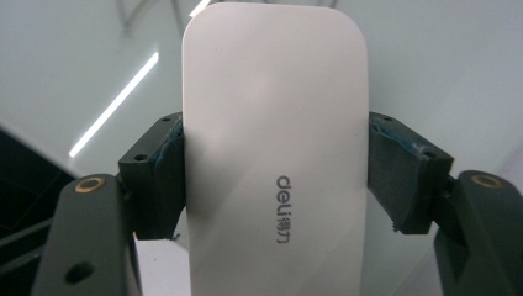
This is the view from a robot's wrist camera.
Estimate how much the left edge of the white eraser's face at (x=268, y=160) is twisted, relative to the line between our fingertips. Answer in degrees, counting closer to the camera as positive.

4

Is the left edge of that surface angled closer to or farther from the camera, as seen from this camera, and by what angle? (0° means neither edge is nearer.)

closer to the camera by 6°

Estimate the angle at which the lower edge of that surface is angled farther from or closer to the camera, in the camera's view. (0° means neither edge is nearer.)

farther from the camera by 5°

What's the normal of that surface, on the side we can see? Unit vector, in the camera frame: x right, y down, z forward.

(0.07, 0.05, -1.00)

